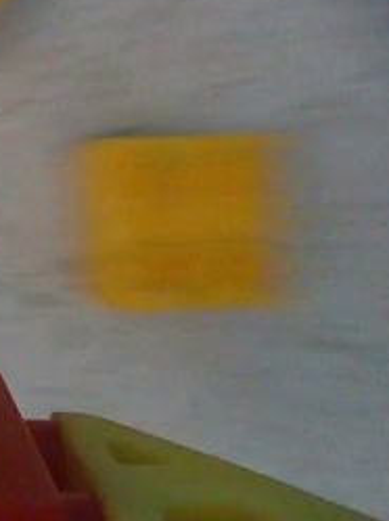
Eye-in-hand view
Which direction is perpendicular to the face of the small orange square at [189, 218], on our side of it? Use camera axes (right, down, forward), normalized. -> (0.37, 0.10, -0.92)
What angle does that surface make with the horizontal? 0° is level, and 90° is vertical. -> 1°
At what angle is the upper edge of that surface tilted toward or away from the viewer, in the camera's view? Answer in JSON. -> {"direction": "toward", "degrees": 3}
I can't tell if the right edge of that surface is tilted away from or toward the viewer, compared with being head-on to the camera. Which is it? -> away
